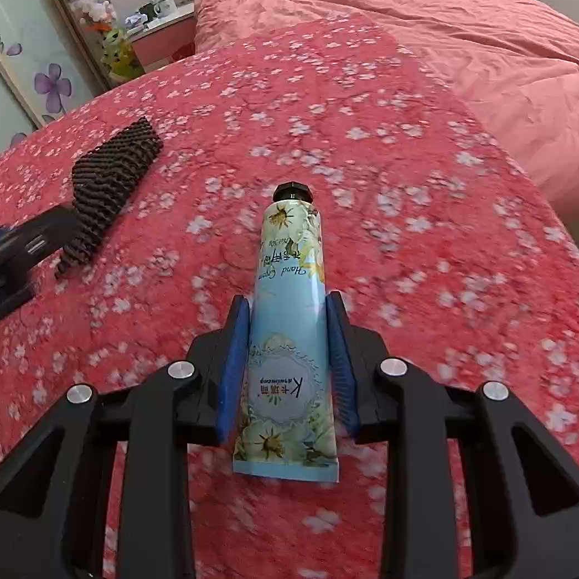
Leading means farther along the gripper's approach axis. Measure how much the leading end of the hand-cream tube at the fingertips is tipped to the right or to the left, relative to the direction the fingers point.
Right by 3°
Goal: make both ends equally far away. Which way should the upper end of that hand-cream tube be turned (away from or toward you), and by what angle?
Turn it toward me by 25°
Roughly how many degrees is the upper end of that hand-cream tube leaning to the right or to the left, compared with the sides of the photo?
Right by 2°
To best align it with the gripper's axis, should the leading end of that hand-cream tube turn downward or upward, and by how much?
Turn it down by 36°
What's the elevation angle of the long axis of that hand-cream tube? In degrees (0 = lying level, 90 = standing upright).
1°
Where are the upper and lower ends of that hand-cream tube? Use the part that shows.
(295, 182) and (283, 481)
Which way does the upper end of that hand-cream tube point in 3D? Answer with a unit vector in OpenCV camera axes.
(0.04, -0.89, 0.46)
